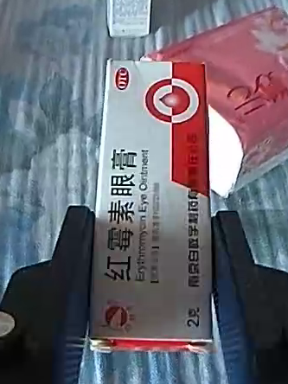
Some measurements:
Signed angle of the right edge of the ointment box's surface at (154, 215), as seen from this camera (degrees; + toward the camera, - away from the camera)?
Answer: -2
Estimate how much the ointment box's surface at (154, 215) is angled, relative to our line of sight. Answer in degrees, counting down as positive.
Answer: -20
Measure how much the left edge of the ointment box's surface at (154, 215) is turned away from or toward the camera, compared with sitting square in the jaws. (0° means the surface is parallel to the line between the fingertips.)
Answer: 0 deg
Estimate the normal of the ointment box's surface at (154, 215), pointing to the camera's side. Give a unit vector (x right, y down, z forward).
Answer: [0.02, -0.39, -0.92]
